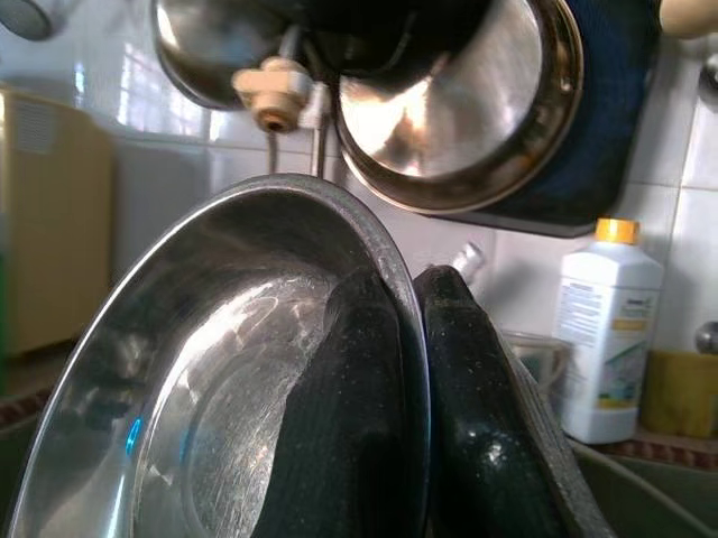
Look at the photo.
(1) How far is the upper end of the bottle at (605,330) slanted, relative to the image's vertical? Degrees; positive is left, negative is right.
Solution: -4
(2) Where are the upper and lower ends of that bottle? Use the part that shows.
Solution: (613,219) and (596,445)
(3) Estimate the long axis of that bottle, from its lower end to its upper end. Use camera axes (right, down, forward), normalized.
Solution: (0.06, -1.00, -0.03)
